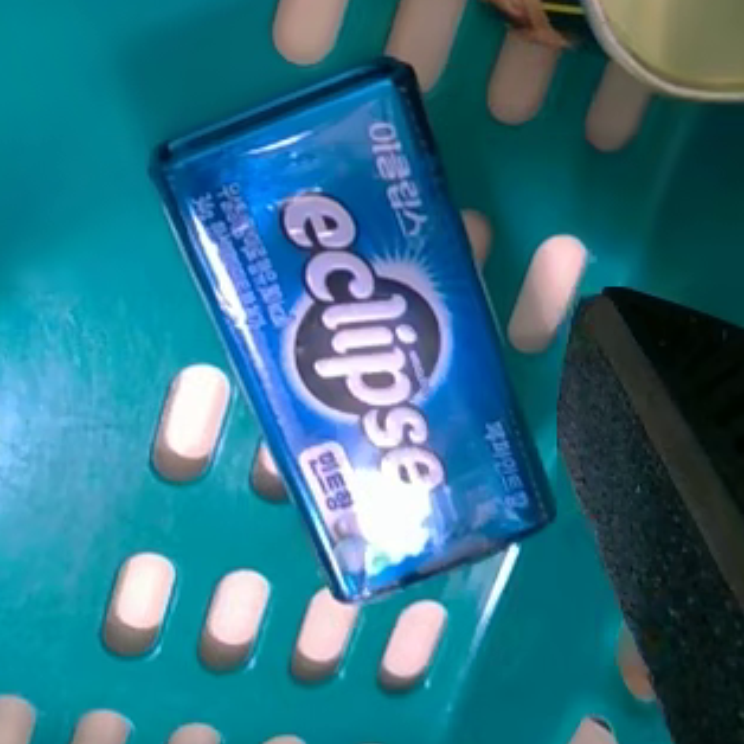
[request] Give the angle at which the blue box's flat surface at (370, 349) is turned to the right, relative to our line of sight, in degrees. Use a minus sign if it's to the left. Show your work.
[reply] Normal (right, down, forward): x=0.16, y=0.39, z=-0.91
Result: 10
